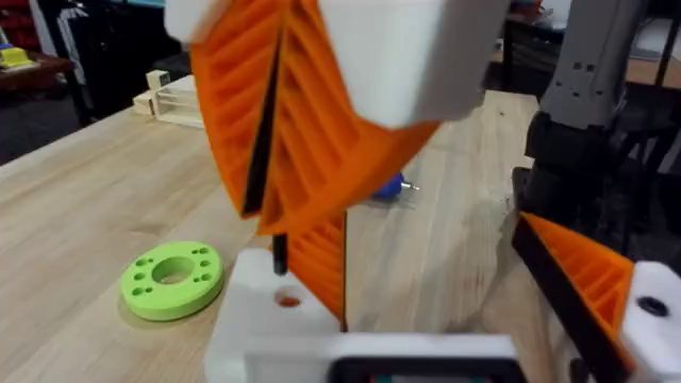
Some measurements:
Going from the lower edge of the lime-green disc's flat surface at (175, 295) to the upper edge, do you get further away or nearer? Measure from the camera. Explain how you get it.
Normal (right, down, forward): (0.04, -0.83, -0.55)
Result: Further away.
